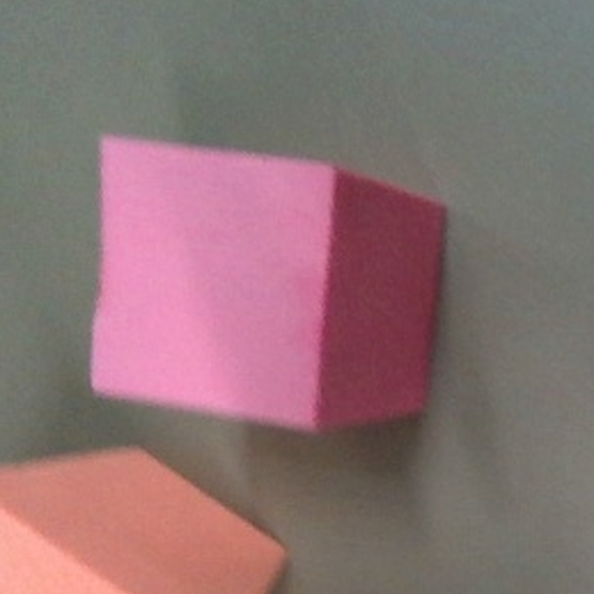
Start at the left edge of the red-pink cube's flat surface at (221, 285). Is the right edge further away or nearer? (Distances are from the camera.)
Nearer.

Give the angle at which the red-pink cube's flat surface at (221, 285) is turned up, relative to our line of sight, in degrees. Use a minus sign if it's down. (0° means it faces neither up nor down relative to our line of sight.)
2

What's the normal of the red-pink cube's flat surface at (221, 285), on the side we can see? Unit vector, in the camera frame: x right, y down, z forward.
x=-0.54, y=-0.02, z=-0.84

